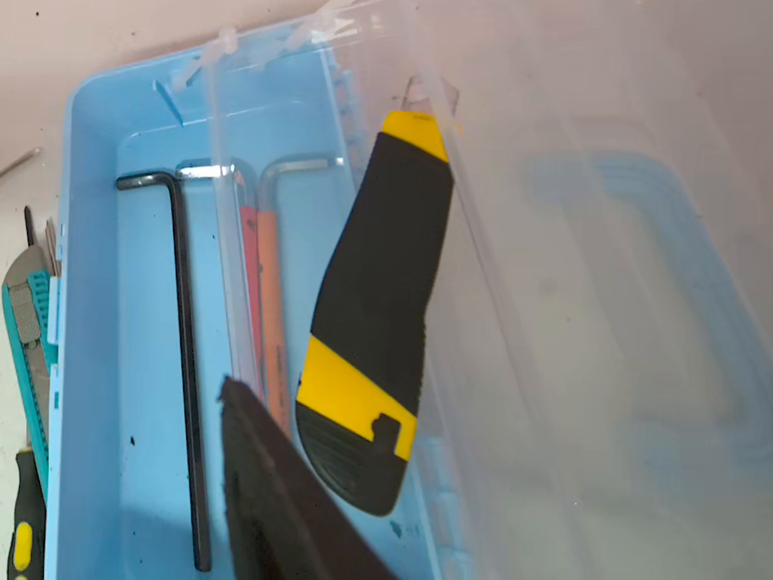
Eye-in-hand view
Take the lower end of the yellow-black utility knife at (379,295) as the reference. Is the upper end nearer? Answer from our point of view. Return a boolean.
False
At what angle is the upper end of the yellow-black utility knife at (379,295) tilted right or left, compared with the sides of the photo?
Right by 13°.
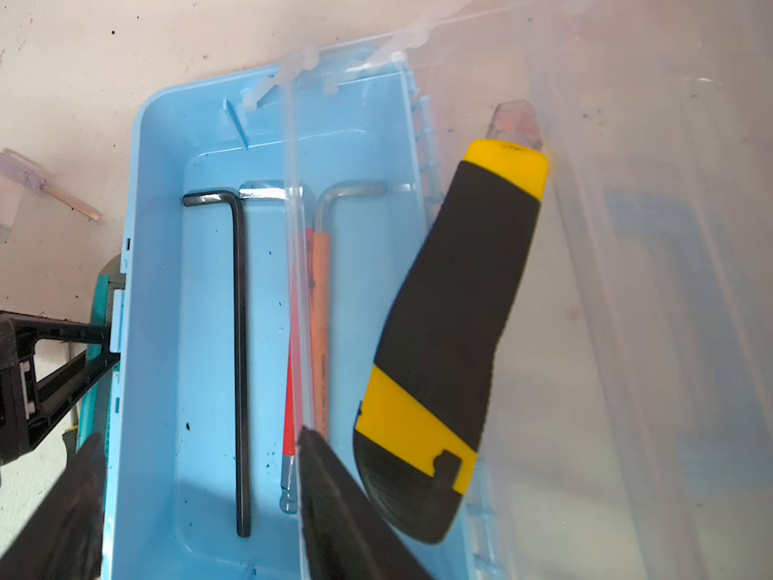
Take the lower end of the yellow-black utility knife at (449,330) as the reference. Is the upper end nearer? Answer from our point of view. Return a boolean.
False
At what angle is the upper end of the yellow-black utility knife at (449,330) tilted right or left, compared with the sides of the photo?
Right by 17°.
